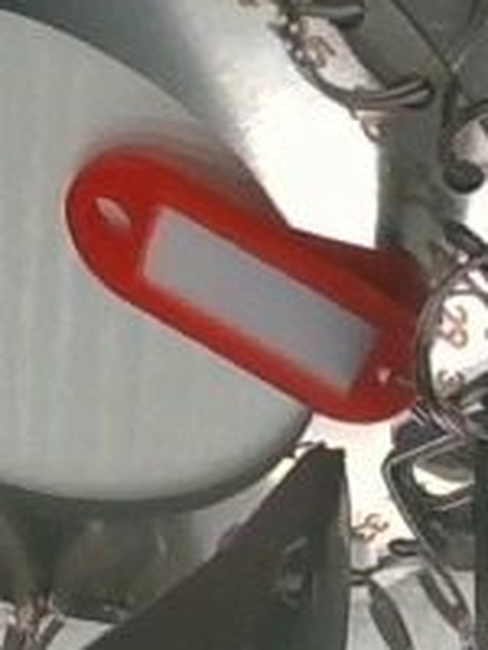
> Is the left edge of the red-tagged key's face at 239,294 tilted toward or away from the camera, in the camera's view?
away
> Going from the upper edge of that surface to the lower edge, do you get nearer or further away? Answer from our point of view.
further away
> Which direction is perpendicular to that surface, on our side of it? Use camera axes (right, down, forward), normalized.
(-0.29, 0.54, -0.79)
